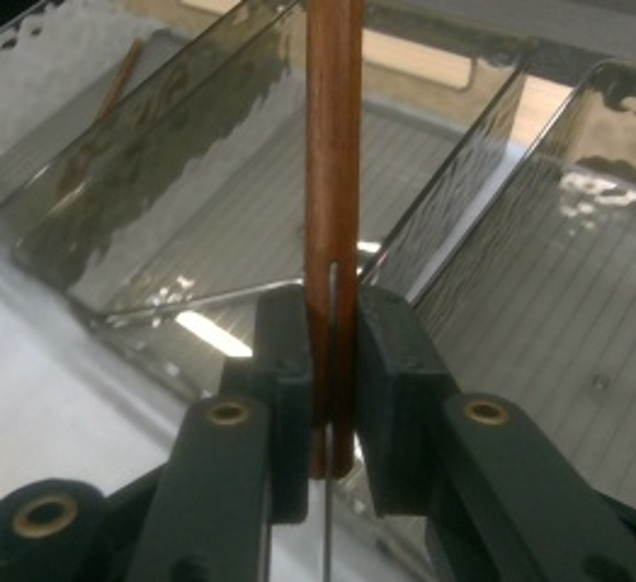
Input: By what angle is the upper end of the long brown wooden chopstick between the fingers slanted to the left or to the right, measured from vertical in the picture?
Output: Right by 1 deg
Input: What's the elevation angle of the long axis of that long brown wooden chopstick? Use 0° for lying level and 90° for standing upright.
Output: 41 deg
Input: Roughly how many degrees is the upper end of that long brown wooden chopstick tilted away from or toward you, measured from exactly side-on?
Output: Toward by 5 deg
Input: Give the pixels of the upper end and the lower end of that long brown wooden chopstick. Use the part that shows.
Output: (337,0) and (331,477)
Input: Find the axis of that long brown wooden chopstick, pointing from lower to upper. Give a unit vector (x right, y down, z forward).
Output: (0.01, -0.99, -0.15)
